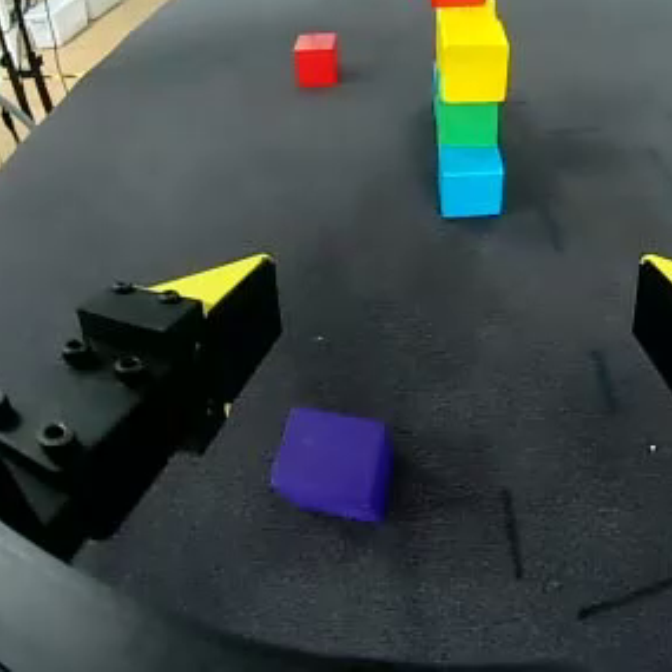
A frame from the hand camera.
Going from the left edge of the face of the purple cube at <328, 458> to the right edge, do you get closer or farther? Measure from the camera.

closer

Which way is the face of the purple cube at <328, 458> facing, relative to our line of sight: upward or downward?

up

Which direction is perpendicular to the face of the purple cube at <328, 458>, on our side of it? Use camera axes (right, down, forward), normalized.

(-0.15, -0.51, -0.85)

